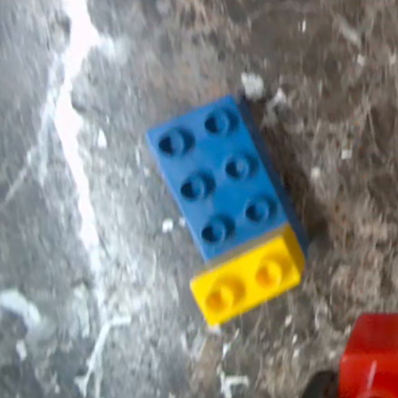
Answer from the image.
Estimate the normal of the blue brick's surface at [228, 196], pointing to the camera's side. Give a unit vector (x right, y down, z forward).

[-0.23, 0.15, -0.96]

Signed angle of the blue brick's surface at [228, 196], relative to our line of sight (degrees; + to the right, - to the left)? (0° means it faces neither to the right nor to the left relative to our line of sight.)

-10

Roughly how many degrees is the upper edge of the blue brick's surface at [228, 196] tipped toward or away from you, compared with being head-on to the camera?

9 deg toward me

